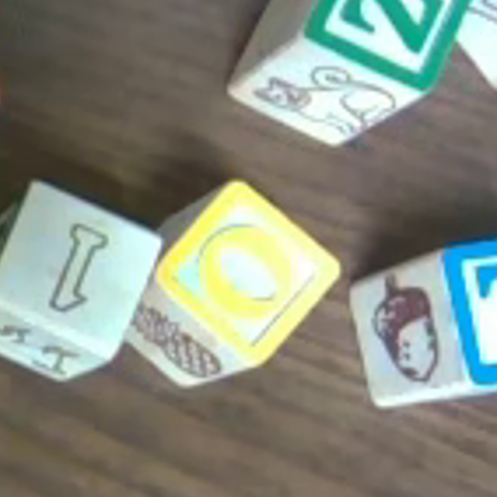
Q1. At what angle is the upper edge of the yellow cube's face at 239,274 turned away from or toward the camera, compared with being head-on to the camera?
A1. 14° away.

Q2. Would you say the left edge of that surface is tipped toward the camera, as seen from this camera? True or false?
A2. True.

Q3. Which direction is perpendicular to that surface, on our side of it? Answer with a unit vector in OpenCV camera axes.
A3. x=0.49, y=-0.22, z=-0.85

